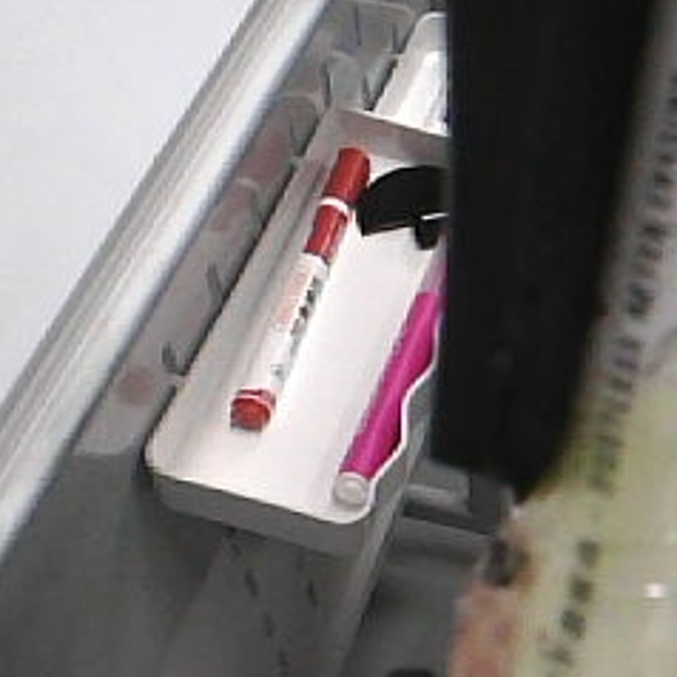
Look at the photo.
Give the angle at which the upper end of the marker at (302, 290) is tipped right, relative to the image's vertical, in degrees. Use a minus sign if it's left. 22
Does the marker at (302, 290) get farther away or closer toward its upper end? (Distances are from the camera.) Farther away
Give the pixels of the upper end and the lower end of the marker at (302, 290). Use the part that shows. (359, 150) and (244, 430)
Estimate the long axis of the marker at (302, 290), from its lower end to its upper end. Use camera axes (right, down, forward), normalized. [0.28, -0.76, 0.59]
